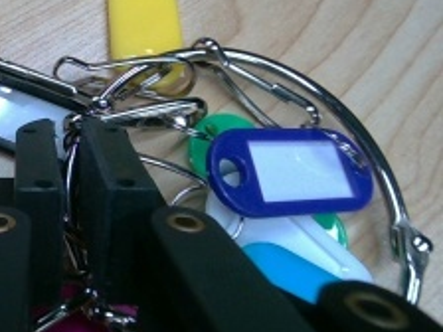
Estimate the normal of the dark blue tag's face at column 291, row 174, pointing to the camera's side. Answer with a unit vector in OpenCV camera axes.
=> [0.47, -0.28, -0.84]
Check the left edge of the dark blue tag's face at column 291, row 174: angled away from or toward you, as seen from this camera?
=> Toward.
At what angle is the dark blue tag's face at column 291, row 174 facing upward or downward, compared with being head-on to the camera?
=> 19 degrees up.
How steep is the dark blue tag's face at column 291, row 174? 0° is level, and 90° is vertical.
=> 4 degrees.
